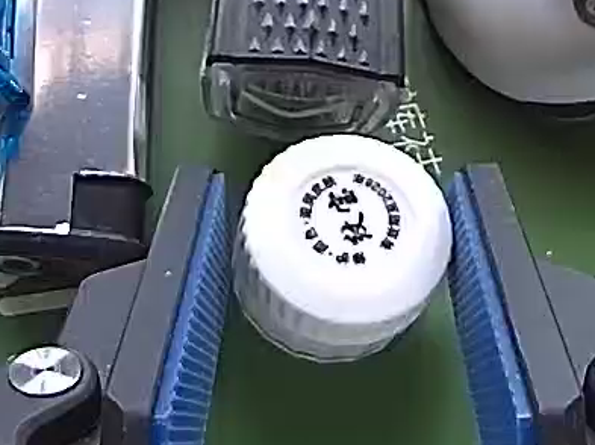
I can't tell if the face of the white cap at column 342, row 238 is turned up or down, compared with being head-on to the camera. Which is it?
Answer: Up.
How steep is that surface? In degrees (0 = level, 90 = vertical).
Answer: 6°.
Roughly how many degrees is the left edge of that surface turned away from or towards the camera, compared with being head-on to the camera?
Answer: 4° towards.
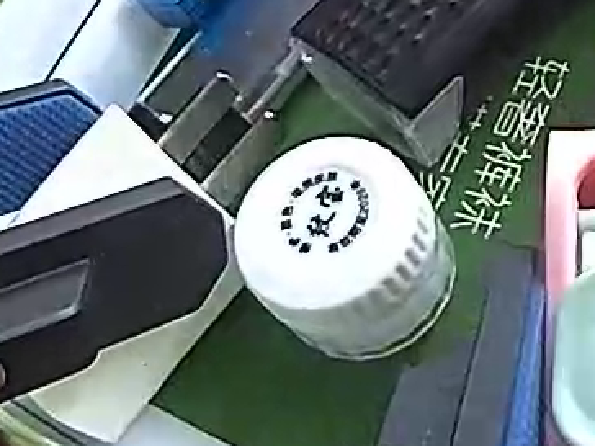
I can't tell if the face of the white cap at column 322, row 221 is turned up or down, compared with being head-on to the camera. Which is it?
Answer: Up.
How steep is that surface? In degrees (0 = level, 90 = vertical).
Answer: 4°.
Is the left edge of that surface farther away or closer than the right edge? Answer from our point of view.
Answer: Farther away.
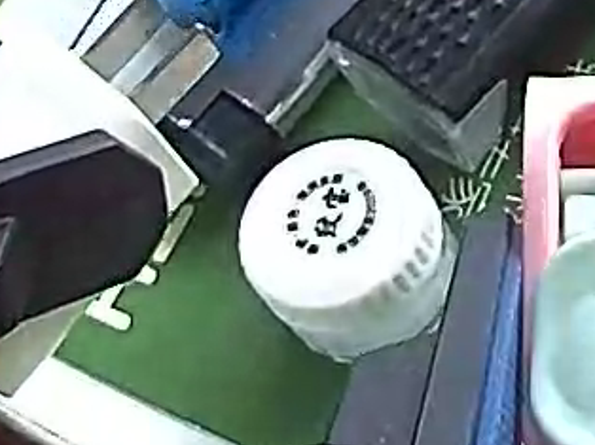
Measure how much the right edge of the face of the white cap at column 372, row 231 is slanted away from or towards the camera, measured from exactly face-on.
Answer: 22° towards.
